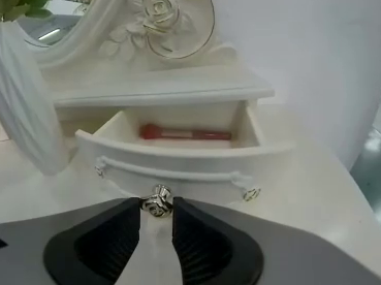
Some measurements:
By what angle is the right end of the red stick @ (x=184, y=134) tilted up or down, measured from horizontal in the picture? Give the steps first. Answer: Ends: right (x=230, y=136); left (x=138, y=131)
Result: down by 3 deg
